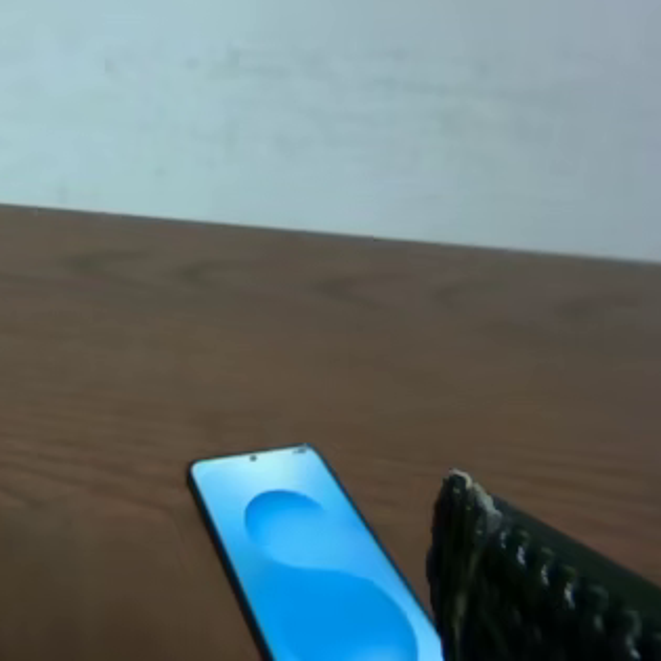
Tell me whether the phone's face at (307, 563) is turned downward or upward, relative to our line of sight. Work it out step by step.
Normal (right, down, forward): x=0.21, y=-0.82, z=-0.53
Result: Up.
